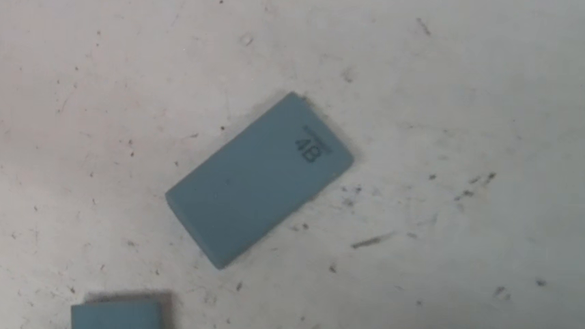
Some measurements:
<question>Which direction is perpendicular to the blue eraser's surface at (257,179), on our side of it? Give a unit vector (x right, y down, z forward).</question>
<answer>[0.17, -0.33, -0.93]</answer>
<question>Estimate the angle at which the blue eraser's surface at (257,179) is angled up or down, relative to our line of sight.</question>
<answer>18 deg up</answer>
